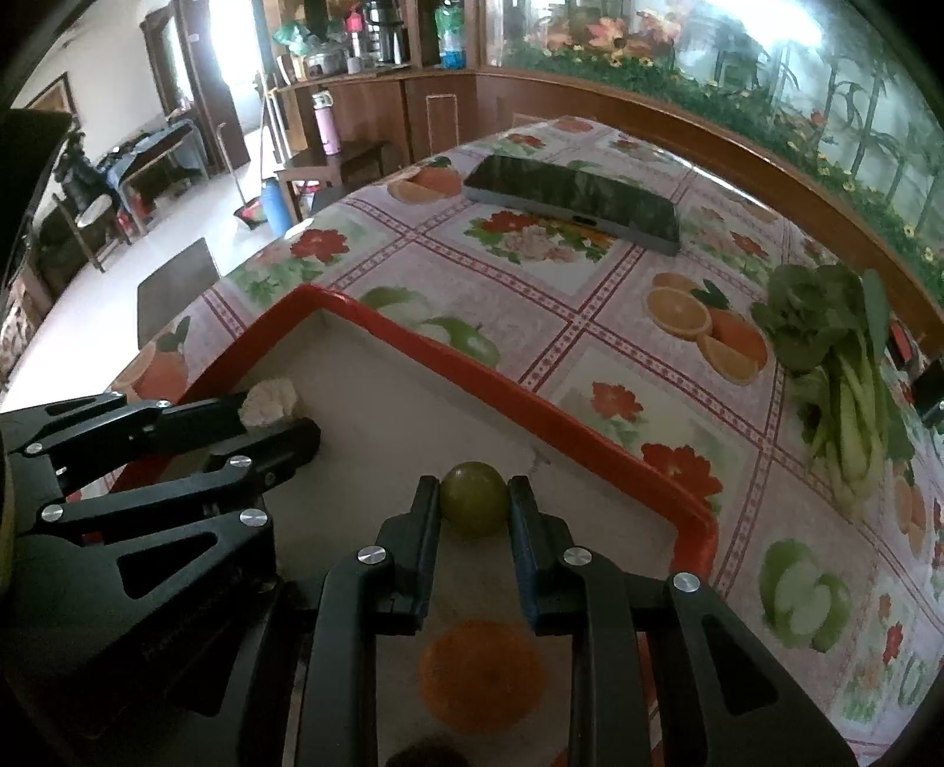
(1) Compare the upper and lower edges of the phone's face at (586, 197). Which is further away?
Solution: the upper edge
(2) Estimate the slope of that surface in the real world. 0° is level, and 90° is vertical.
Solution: 3 degrees
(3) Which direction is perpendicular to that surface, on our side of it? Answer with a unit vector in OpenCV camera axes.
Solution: x=-0.01, y=-0.51, z=-0.86
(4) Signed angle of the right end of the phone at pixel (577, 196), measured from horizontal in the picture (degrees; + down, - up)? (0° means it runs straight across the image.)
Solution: 15
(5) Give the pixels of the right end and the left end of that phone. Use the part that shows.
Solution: (684, 233) and (465, 173)
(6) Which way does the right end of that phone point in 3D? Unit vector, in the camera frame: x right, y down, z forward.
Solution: x=0.93, y=0.32, z=-0.20
